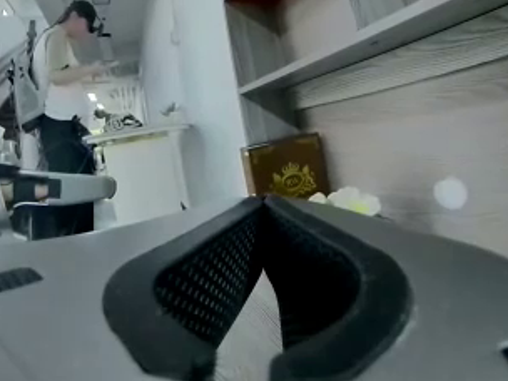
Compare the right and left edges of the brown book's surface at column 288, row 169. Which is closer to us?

Left

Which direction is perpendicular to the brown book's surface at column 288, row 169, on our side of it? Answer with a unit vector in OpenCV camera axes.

[0.33, 0.18, -0.93]

